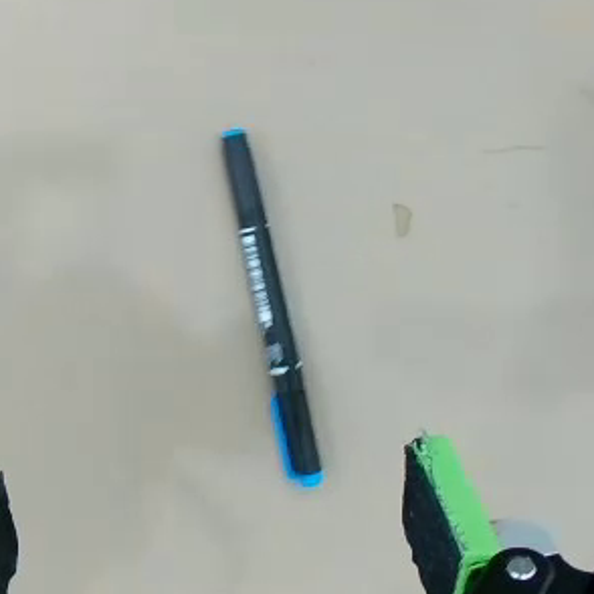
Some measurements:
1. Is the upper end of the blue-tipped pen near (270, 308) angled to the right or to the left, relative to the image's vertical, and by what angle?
12 deg left.
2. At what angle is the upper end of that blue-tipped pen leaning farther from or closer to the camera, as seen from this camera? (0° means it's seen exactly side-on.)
7 deg closer.
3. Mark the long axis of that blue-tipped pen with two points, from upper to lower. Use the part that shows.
(232, 130) and (305, 488)
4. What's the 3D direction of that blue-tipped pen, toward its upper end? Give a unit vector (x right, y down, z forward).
(-0.20, -0.97, -0.11)
